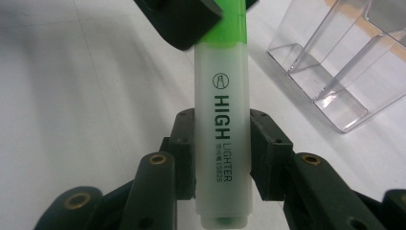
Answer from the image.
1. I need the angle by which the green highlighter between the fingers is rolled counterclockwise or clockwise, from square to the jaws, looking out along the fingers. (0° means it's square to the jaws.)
2° counterclockwise.
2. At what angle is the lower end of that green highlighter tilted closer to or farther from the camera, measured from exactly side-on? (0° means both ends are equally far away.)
7° farther from the camera.
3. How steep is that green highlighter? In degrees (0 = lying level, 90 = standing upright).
38°.
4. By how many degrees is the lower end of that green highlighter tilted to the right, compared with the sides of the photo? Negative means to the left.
1
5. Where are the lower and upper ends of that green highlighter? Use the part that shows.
(225,229) and (222,0)
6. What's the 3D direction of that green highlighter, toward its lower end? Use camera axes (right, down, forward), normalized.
x=0.02, y=1.00, z=0.09
